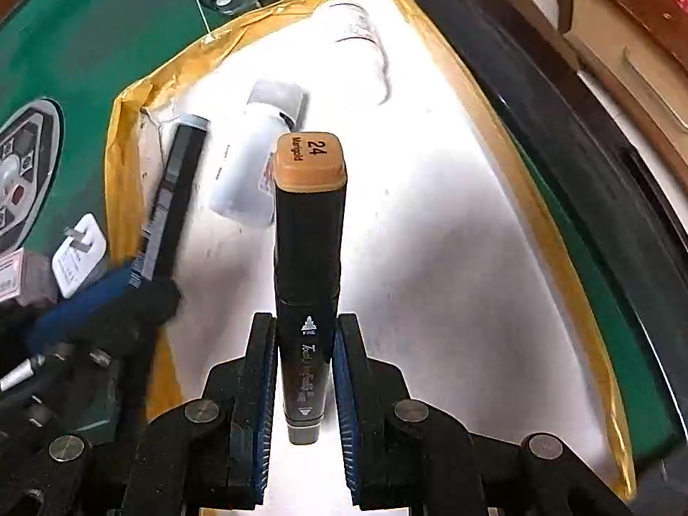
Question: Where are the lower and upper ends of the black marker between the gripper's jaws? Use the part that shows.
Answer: (303, 444) and (312, 132)

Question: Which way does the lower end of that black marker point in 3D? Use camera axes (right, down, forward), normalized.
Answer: (-0.07, 0.75, 0.66)

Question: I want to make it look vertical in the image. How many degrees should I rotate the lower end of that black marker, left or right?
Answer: Turn it right by 2°

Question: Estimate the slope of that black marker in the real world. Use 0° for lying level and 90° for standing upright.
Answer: 51°

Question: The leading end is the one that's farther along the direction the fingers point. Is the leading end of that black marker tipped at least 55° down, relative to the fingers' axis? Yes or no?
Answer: Yes

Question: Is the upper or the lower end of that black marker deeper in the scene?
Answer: Lower

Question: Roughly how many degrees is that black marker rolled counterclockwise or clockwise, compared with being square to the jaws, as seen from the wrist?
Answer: 0°

